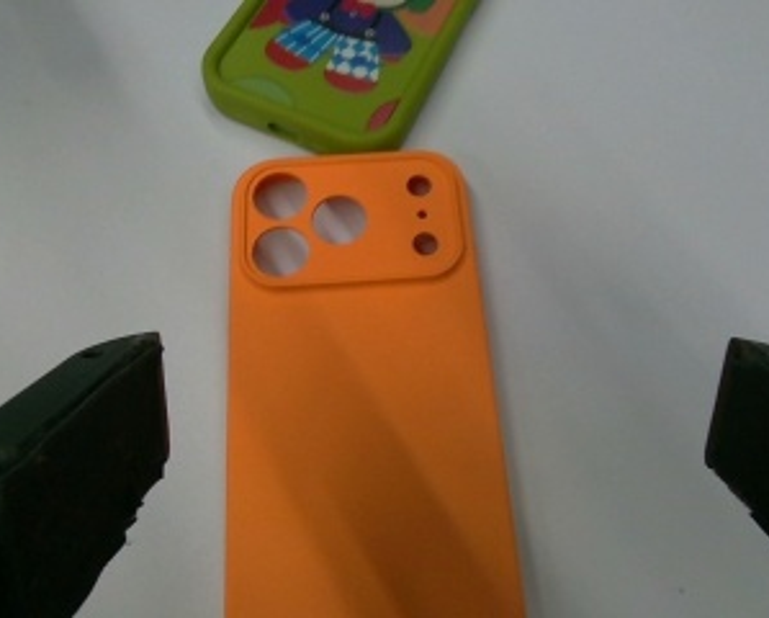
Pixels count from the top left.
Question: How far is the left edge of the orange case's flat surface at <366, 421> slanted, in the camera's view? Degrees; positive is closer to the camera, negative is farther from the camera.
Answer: -3

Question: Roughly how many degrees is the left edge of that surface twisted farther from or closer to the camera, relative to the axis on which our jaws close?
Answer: Farther by 2°.

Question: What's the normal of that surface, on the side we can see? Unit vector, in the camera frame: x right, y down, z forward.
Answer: x=-0.02, y=-0.31, z=-0.95

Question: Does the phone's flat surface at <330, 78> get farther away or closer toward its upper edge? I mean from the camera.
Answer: Farther away.

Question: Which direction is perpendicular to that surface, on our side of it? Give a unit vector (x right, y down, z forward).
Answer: x=-0.01, y=-0.35, z=-0.94

